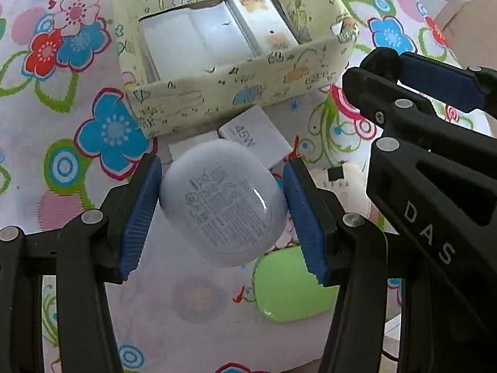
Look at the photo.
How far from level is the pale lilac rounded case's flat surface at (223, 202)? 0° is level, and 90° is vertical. 12°
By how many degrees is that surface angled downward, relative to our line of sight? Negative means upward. 5
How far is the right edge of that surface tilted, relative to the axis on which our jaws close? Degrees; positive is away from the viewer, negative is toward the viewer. -5
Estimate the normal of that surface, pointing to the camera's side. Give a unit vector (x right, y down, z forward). x=0.03, y=0.03, z=-1.00
